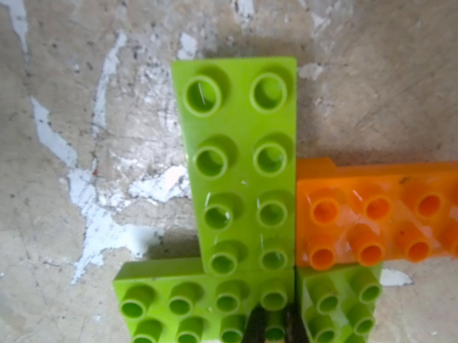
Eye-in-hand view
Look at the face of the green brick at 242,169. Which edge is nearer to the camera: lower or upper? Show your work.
Normal (right, down, forward): [-0.07, 0.36, -0.93]
Result: upper
